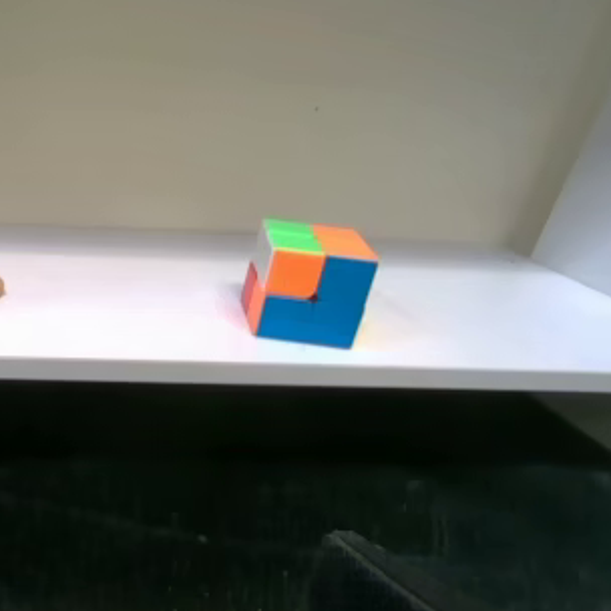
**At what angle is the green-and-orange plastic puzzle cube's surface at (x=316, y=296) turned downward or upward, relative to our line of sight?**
22 degrees downward

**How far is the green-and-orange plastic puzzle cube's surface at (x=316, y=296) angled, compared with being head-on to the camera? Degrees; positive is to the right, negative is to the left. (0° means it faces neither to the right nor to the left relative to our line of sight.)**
14

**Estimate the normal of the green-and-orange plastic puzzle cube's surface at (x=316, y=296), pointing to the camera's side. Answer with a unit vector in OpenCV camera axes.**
(0.21, 0.37, -0.90)

